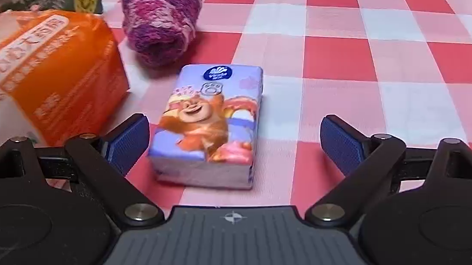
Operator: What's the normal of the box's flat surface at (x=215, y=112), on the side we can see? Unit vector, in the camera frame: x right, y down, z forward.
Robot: (-0.15, -0.57, -0.81)
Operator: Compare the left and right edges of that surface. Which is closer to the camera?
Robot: The right edge
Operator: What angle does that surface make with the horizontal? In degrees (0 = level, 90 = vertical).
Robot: 7 deg
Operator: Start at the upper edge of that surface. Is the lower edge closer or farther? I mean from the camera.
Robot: Closer
